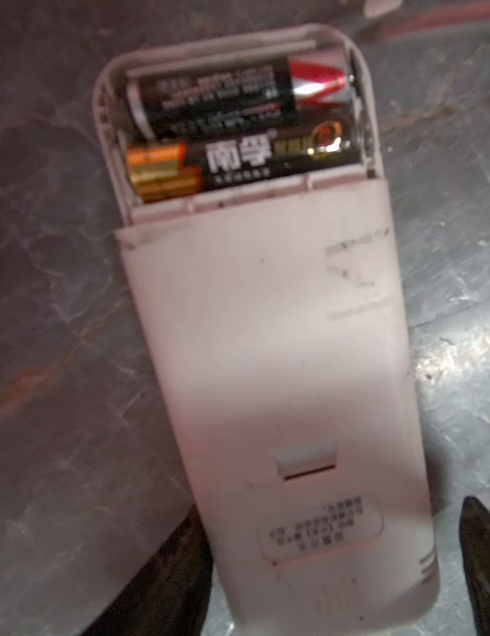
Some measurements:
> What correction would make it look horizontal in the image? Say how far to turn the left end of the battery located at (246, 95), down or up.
turn it up by 13°
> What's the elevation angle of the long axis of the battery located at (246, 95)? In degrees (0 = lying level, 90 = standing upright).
1°
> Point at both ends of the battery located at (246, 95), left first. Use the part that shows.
(133, 121) and (352, 71)
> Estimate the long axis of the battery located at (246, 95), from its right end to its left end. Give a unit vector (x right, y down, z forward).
x=-0.95, y=0.24, z=0.19
